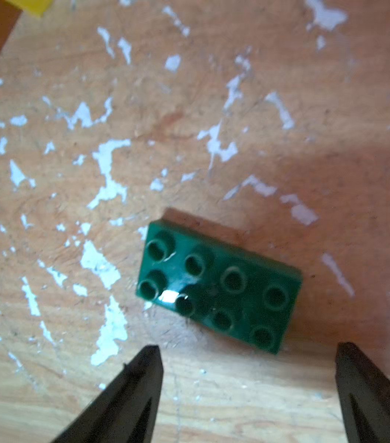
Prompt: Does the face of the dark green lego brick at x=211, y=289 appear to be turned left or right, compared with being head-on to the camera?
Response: left

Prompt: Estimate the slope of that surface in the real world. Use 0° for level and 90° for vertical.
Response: 2 degrees

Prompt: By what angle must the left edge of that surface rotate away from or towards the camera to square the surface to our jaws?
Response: turn it towards the camera by 9 degrees

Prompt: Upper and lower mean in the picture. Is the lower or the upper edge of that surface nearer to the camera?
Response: the upper edge

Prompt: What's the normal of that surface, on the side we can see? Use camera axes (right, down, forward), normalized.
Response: (-0.36, 0.18, -0.92)

